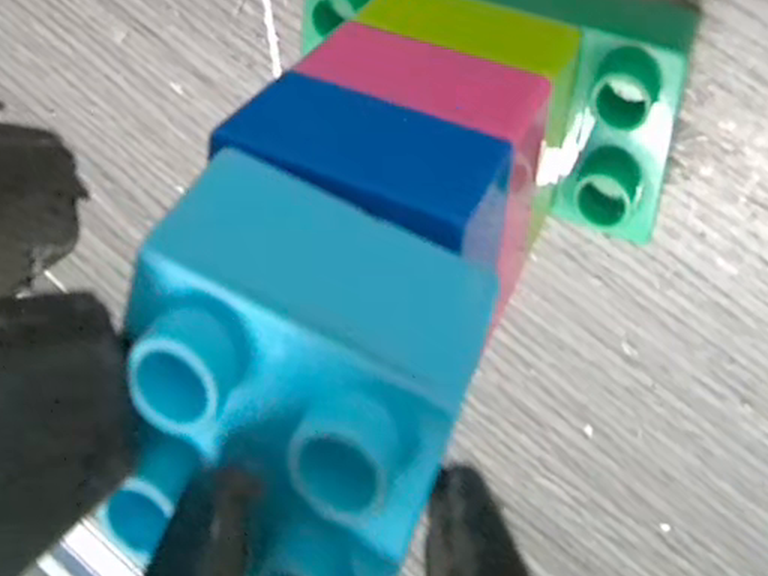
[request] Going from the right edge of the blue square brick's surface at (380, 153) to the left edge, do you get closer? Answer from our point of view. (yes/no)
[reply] yes
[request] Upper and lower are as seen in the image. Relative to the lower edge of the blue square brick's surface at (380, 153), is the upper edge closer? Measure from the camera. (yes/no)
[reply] no
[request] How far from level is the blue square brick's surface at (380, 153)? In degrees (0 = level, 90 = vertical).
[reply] 90°
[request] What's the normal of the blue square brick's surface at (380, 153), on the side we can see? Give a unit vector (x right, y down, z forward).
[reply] [0.11, -0.79, -0.60]
